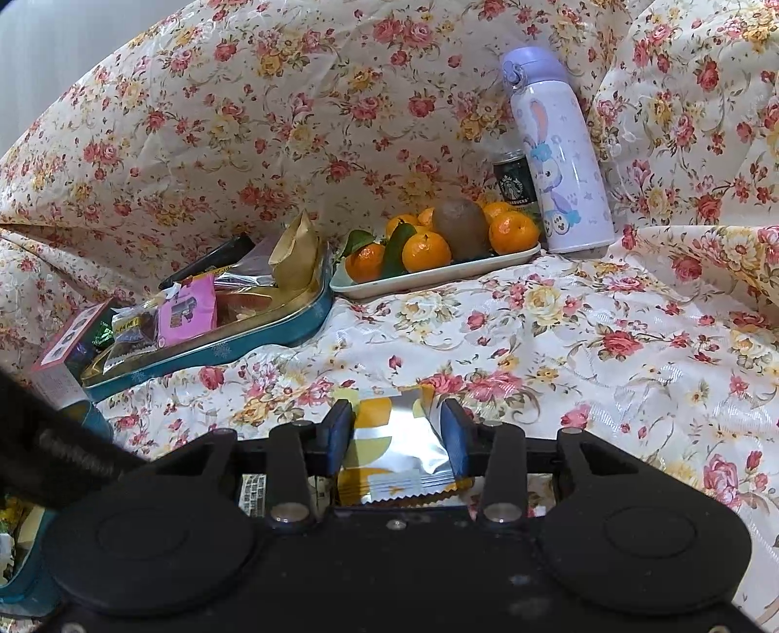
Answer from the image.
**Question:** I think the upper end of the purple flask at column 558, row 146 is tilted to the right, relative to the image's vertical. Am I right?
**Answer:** No

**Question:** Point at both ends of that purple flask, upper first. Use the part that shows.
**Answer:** column 521, row 47 and column 584, row 250

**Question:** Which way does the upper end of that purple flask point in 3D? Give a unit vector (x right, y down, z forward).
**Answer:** [-0.23, -0.97, -0.12]

